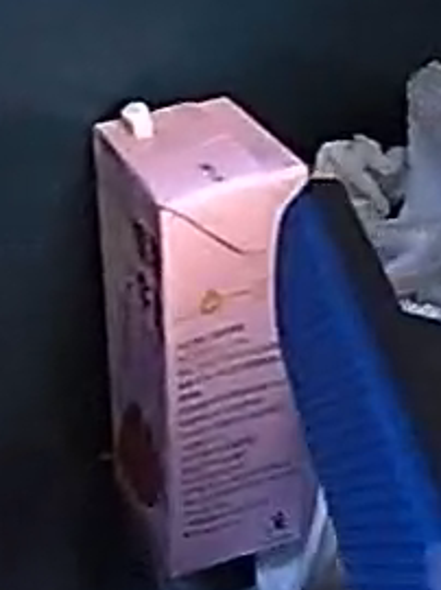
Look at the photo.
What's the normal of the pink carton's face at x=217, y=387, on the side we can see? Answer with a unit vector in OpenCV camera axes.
[0.28, 0.50, -0.82]
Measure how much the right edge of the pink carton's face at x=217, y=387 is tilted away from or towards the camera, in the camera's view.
19 deg away.
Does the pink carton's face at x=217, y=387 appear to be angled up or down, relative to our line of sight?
Down.
